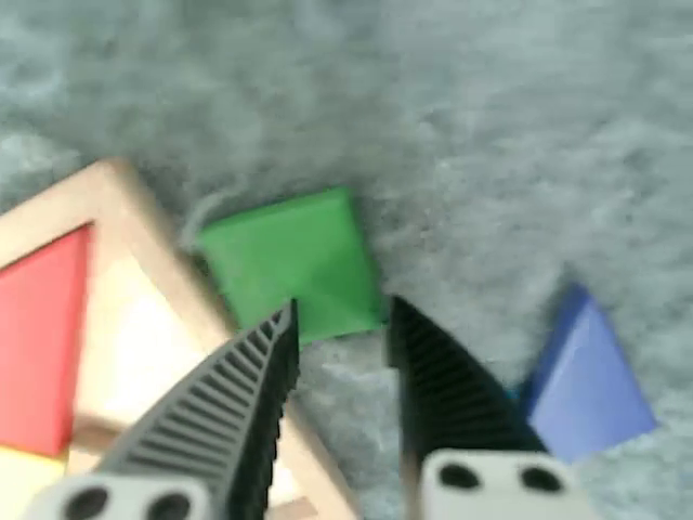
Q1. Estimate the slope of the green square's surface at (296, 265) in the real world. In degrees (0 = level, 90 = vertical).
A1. 4°

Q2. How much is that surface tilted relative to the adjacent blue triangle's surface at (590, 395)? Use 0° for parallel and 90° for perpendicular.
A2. 4°

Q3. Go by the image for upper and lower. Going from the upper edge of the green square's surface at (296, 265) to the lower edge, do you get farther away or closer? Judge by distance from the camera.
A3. farther away

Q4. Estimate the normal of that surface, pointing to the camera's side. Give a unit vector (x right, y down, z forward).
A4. x=-0.07, y=0.42, z=-0.91

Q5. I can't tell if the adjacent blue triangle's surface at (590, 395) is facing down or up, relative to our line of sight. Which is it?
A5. down

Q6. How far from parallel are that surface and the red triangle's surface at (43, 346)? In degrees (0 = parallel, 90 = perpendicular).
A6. 0°

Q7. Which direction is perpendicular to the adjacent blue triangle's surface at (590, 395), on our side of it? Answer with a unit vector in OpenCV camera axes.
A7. x=-0.03, y=0.37, z=-0.93

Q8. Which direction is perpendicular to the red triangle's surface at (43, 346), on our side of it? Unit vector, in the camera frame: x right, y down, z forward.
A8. x=-0.02, y=0.37, z=-0.93

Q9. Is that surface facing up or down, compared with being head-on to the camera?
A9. down

